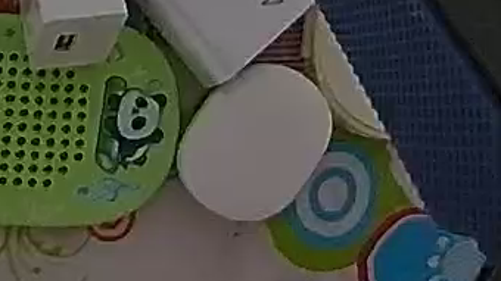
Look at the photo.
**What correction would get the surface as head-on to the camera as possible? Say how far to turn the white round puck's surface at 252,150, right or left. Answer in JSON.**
{"turn": "left", "degrees": 19}

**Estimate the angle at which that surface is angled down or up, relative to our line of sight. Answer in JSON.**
{"direction": "down", "degrees": 3}

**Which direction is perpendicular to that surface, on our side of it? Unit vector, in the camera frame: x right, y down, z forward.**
x=0.33, y=0.04, z=-0.94

